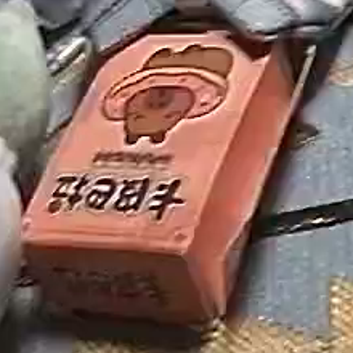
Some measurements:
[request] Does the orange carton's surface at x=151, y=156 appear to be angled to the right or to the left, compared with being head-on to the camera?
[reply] left
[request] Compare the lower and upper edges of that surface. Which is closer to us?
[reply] lower
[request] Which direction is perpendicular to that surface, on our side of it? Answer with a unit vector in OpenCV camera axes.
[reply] x=-0.32, y=-0.68, z=-0.66
